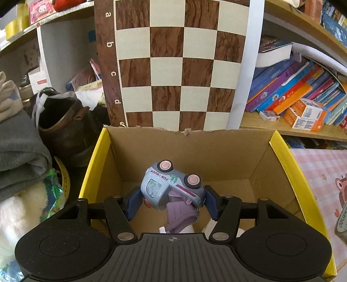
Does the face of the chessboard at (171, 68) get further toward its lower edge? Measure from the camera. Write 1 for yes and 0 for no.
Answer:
1
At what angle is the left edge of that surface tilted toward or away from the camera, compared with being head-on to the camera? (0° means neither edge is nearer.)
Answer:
2 deg toward
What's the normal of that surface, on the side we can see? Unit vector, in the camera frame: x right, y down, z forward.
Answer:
(0.05, 0.66, -0.75)
